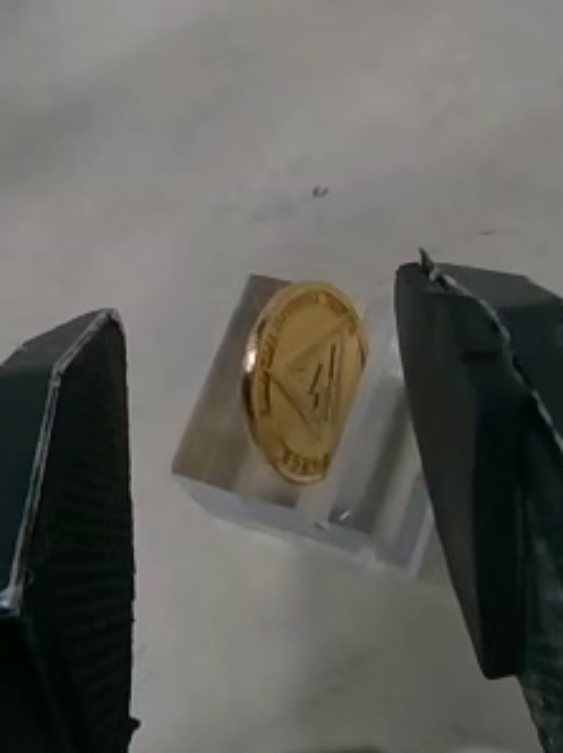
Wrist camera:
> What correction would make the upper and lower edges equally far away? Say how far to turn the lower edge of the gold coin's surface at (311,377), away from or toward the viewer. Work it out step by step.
Normal (right, down, forward): [0.41, -0.05, -0.91]
Result: turn it 3° away from the viewer
